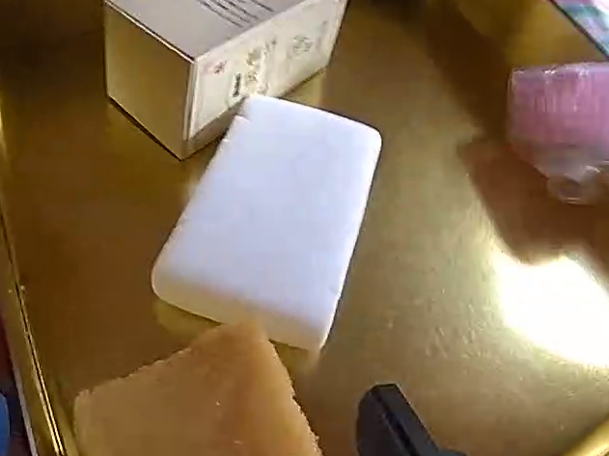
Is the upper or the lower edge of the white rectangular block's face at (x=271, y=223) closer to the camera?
the lower edge
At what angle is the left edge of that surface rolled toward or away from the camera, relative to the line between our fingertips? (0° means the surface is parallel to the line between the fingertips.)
toward the camera by 4°
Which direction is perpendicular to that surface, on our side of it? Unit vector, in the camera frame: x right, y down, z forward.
(0.24, -0.59, -0.77)
